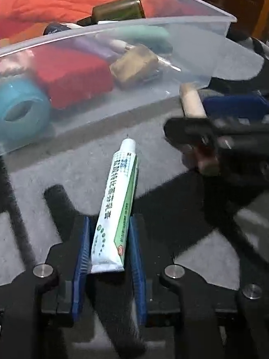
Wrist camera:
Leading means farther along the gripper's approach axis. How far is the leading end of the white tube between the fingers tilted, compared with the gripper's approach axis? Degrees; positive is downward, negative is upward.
-30
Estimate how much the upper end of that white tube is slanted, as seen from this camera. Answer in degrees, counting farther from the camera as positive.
37
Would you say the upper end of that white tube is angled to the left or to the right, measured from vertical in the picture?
Right.
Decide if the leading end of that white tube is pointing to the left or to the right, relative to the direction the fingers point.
Right.
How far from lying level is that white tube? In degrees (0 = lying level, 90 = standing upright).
6 deg.
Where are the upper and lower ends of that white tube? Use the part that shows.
x=129, y=138 and x=103, y=275
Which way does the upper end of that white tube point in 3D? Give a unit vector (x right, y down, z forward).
[0.11, -0.75, 0.65]
